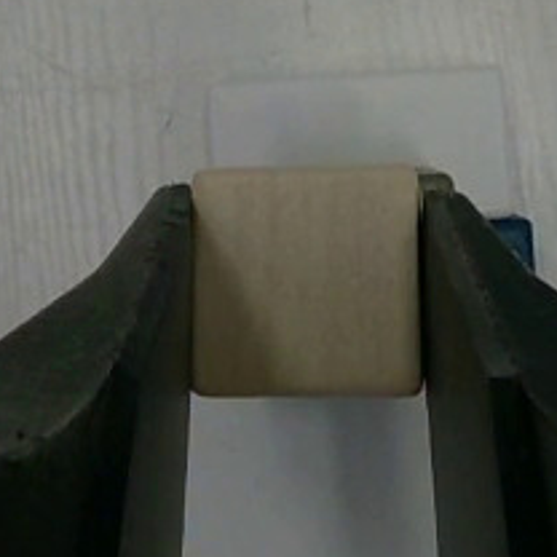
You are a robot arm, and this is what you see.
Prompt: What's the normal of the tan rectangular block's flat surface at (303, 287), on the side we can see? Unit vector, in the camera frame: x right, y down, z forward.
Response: [-0.03, 0.07, -1.00]

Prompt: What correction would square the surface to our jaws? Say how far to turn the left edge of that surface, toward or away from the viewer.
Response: Turn it away from the viewer by 1 degree.

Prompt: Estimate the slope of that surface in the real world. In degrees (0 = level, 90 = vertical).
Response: 4 degrees.

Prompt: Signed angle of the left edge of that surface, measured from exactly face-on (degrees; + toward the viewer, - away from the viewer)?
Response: -1

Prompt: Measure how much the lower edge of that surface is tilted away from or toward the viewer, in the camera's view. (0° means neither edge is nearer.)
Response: Away by 4 degrees.

